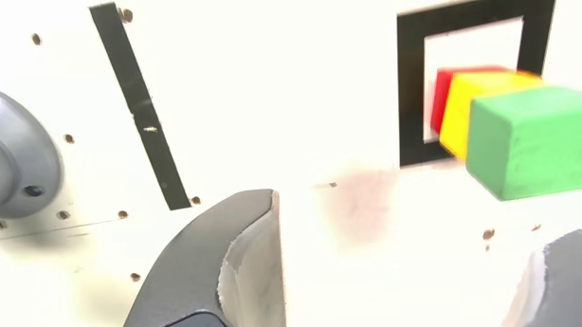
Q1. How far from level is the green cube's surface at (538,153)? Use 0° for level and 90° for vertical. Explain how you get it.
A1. Normal (right, down, forward): [0.01, 0.30, -0.96]
Up: [0.03, 0.38, -0.93]
Result: 5 degrees.

